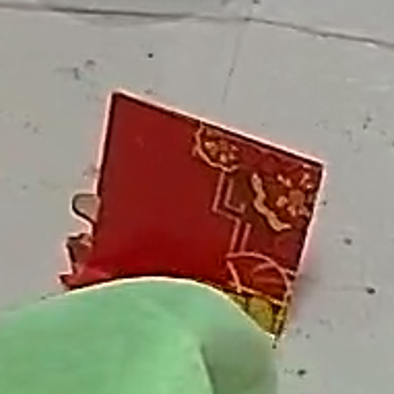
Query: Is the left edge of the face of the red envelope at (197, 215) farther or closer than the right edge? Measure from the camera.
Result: farther
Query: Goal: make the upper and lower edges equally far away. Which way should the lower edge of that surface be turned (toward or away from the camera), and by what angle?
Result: turn it 29° toward the camera
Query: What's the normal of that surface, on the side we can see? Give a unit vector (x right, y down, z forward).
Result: (-0.38, 0.44, -0.81)
